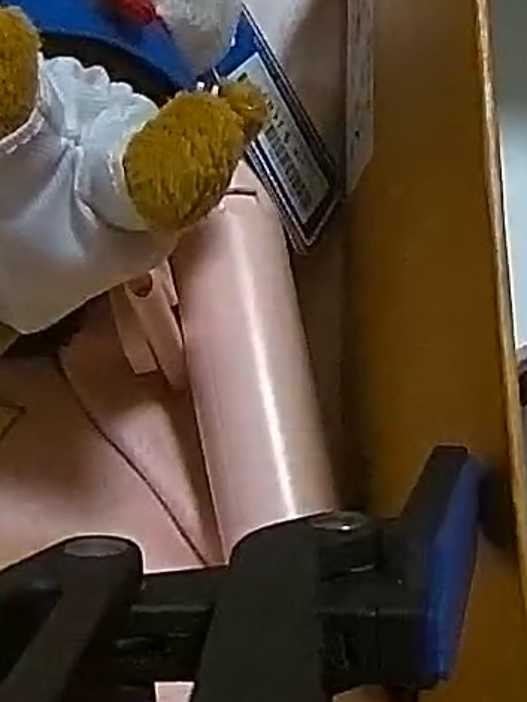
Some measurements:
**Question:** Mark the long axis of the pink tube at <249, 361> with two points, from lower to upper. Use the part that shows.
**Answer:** <280, 548> and <225, 172>

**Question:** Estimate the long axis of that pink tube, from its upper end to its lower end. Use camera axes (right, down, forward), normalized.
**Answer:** x=0.14, y=0.95, z=-0.28

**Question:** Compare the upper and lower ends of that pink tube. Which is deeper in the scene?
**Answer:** the upper end

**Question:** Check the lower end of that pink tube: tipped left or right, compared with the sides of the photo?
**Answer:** right

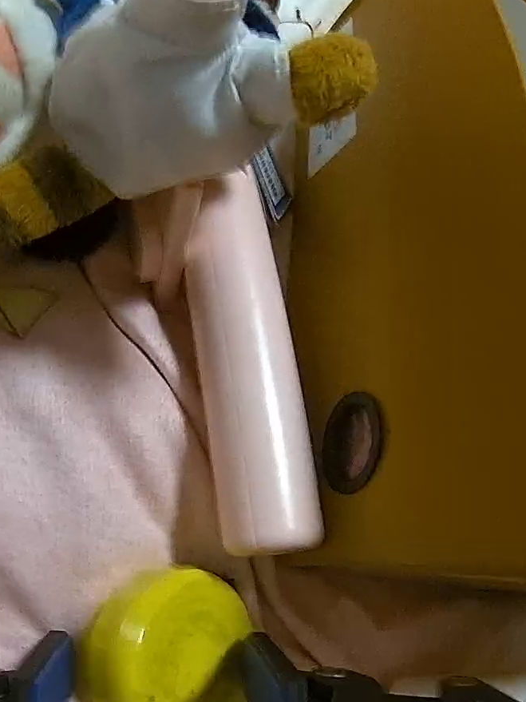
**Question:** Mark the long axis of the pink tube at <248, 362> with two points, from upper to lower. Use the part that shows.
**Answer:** <217, 173> and <271, 553>

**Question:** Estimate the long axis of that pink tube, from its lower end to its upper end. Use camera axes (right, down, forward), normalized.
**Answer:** x=-0.13, y=-0.94, z=0.32

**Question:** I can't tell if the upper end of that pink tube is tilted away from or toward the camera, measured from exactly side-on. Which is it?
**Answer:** away from the camera

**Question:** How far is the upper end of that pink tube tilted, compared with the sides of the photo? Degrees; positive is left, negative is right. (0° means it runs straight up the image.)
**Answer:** 8

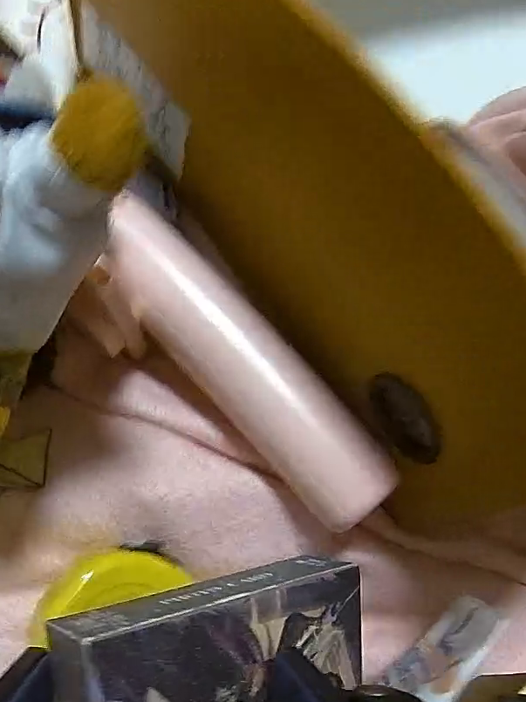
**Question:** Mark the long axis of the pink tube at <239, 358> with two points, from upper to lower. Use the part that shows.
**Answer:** <104, 210> and <368, 514>

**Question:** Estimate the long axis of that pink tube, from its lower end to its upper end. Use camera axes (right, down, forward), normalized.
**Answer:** x=-0.65, y=-0.75, z=0.16

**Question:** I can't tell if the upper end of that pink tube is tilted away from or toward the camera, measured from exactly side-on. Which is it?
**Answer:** away from the camera

